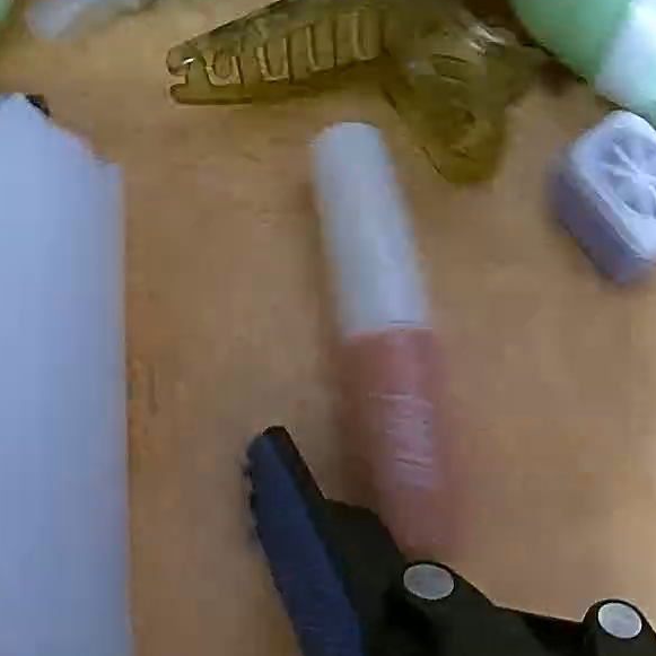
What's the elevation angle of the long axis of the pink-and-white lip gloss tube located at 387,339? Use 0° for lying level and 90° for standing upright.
2°

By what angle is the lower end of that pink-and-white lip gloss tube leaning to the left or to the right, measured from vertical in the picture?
To the right by 10°

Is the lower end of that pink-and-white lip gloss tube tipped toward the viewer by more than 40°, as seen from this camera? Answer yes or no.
No

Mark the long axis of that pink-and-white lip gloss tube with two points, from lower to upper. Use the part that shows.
416,557 and 337,124

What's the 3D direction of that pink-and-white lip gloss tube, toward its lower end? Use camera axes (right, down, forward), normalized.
x=0.16, y=0.94, z=-0.29

